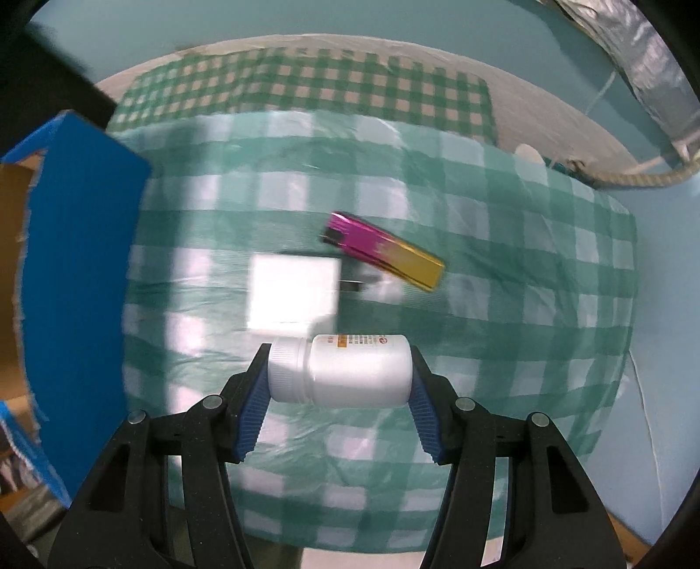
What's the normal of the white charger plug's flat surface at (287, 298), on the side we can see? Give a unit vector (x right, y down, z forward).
[0.01, -0.03, -1.00]
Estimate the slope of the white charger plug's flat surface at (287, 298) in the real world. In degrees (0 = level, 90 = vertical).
1 degree
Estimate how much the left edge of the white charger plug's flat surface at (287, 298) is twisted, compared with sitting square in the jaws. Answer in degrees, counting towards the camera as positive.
-2
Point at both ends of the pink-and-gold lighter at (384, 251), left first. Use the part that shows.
(326, 224) and (441, 280)
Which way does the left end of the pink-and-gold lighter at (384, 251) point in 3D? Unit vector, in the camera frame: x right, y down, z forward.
[-0.90, -0.43, 0.01]
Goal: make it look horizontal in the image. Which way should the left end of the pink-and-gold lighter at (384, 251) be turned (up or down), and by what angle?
turn it 26 degrees down
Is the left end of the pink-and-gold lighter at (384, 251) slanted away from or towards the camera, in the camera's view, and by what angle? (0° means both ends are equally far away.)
3 degrees towards
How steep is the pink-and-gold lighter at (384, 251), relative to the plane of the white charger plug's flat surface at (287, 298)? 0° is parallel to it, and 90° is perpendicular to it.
0 degrees
